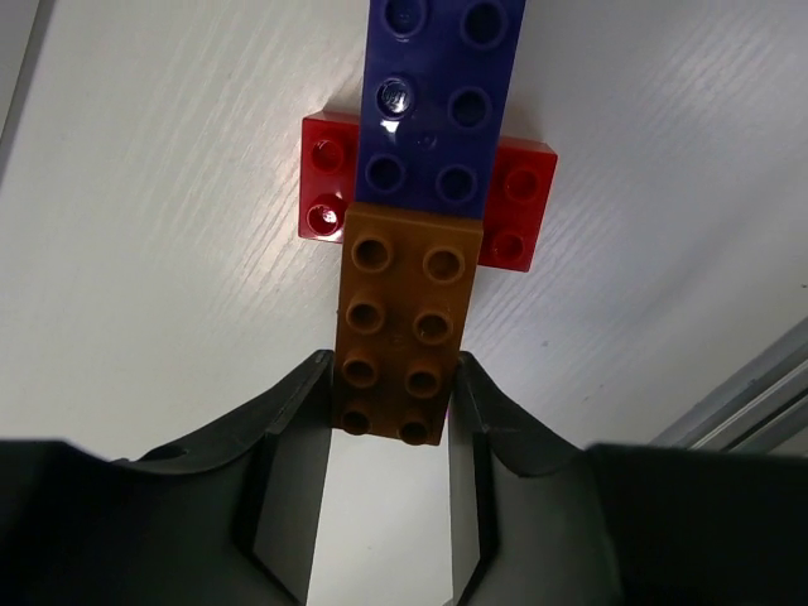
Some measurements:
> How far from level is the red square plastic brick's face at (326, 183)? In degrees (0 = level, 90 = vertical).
5°
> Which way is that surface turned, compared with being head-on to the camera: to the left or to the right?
To the left
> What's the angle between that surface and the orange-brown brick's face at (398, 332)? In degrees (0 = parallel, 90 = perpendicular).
6°
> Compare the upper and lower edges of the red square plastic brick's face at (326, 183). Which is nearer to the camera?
The upper edge
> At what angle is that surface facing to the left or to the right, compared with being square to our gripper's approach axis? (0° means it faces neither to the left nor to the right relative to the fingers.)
9° to the left
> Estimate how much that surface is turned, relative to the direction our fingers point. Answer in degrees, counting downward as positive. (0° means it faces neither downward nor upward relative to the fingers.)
-21
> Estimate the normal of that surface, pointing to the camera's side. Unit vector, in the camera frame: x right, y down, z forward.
(-0.15, 0.47, -0.87)
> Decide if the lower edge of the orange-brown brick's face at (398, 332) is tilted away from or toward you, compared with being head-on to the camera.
Away from me
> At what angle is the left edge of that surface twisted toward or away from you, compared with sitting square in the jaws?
5° away from me
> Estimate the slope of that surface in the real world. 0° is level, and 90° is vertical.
4°
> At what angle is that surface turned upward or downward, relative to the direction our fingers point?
26° upward
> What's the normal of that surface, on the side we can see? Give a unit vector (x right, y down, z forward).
(-0.09, 0.40, -0.91)
